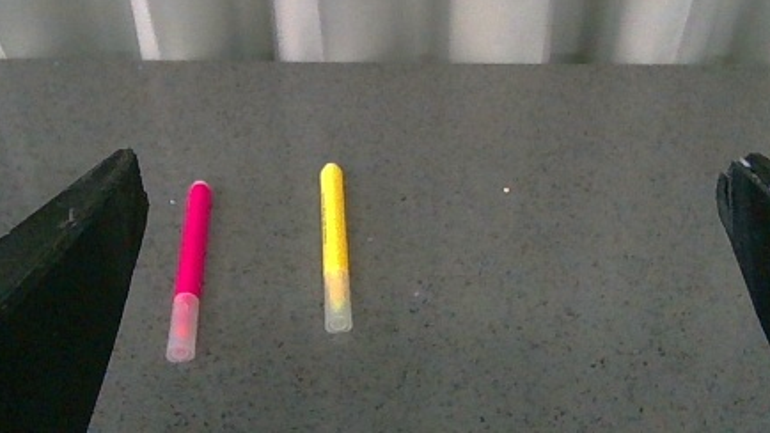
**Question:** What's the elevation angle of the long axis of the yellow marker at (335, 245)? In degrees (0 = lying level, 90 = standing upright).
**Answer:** 1°

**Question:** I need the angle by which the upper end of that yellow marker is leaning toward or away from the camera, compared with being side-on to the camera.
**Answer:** away by 43°

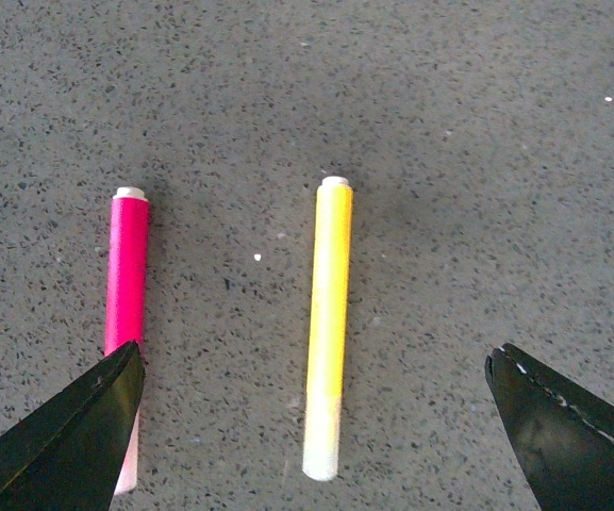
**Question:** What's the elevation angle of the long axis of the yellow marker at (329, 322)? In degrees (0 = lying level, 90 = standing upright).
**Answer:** 0°

